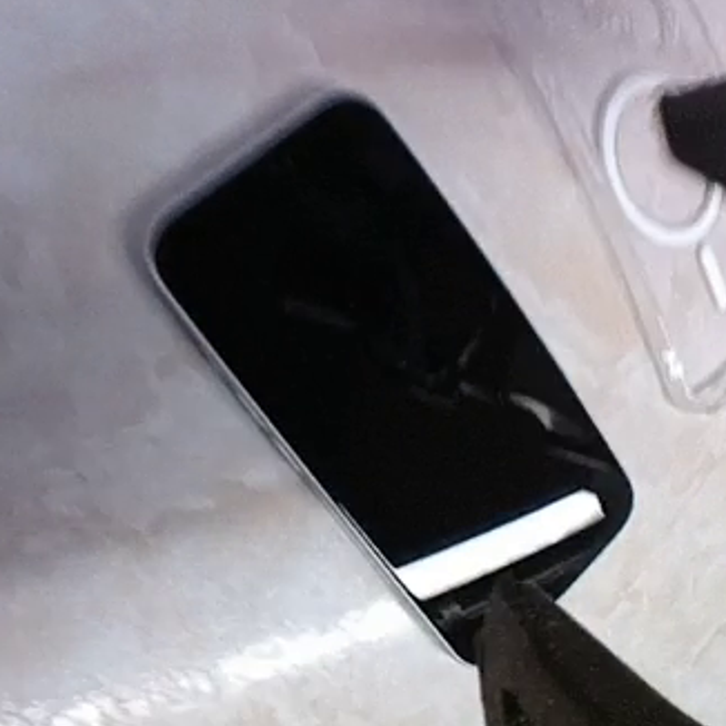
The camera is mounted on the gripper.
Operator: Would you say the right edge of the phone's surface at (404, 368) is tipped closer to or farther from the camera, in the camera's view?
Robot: Farther from the camera
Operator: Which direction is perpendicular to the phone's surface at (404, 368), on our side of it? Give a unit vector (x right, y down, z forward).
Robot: [0.36, -0.02, -0.93]
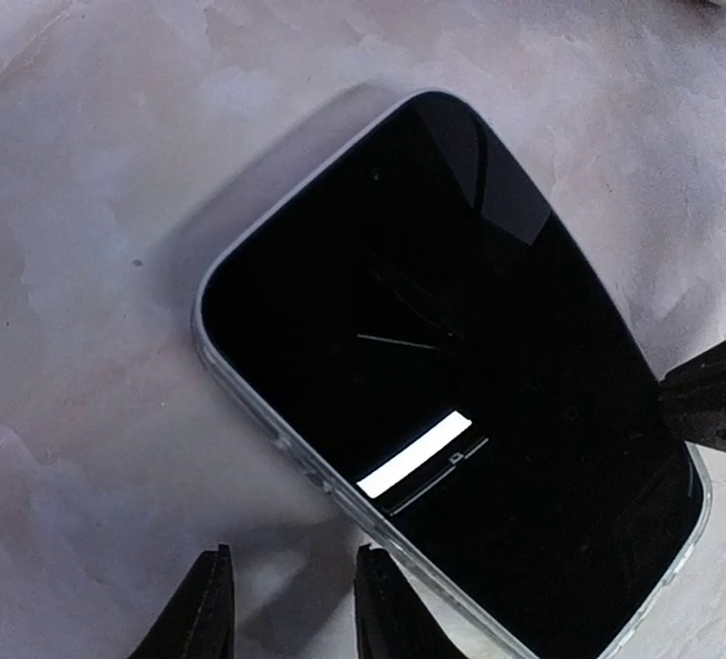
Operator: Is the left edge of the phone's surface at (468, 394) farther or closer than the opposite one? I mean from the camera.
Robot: Closer
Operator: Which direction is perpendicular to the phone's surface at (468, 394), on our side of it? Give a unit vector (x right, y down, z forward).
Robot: [0.27, -0.04, -0.96]
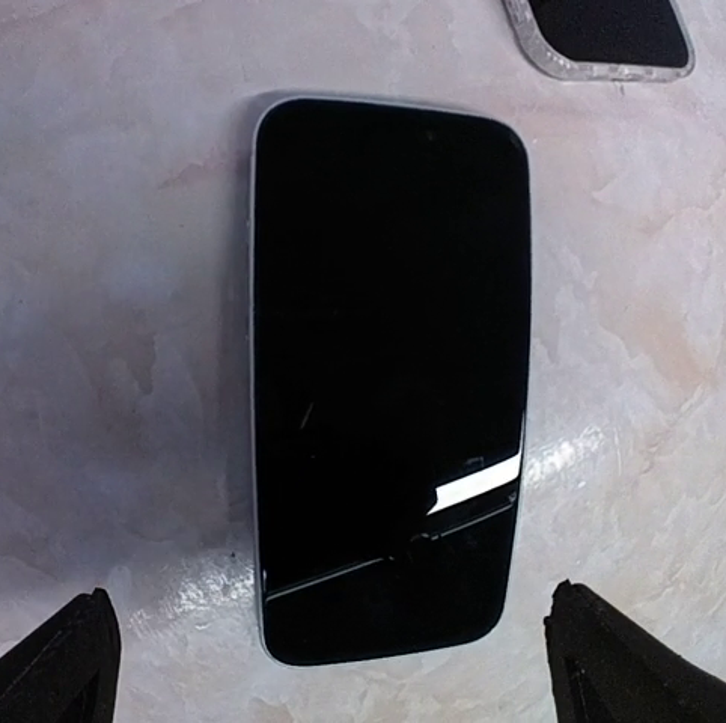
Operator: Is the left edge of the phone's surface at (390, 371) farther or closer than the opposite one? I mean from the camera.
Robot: Closer
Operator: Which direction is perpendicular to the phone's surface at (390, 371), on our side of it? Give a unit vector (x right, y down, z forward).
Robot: [0.25, 0.10, -0.96]
